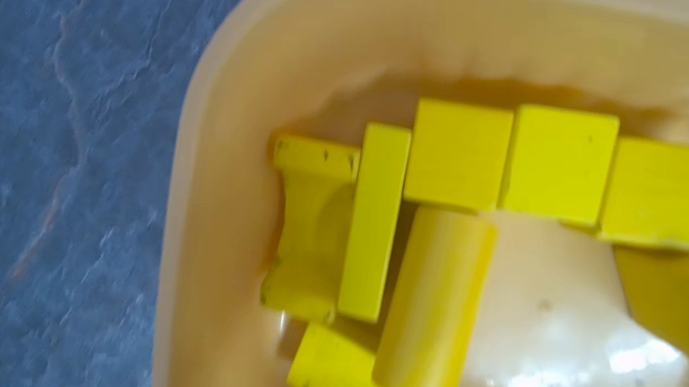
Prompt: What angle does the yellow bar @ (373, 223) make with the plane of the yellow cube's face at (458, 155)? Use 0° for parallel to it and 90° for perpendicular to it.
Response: 2°.

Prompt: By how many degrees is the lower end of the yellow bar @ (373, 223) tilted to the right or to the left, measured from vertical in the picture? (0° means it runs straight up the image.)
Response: To the left by 10°.

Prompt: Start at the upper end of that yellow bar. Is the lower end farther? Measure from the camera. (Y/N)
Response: Y

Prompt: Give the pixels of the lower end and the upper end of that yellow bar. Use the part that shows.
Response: (356, 319) and (391, 125)

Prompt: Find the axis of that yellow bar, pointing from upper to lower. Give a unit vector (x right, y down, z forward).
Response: [-0.17, 0.98, 0.12]

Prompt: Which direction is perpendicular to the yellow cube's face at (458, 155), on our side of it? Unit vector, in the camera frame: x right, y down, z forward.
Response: [-0.21, 0.04, -0.98]

